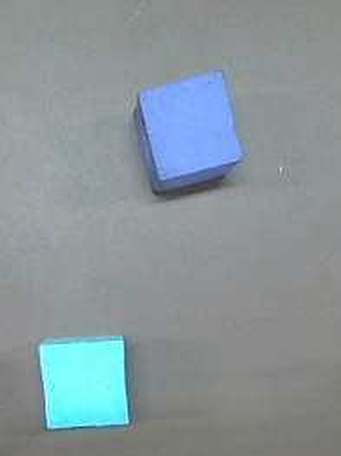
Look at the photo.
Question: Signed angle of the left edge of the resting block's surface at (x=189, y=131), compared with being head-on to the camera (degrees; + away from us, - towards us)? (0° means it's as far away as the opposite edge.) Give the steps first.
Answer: Normal (right, down, forward): x=0.05, y=-0.06, z=-1.00
Result: -4

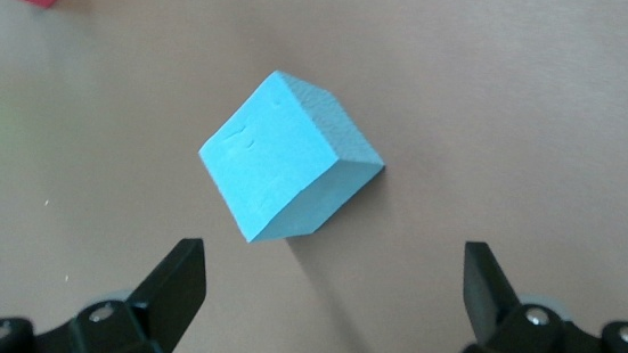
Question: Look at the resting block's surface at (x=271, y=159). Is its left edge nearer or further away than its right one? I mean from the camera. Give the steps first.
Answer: Normal (right, down, forward): x=-0.49, y=-0.04, z=-0.87
Result: Further away

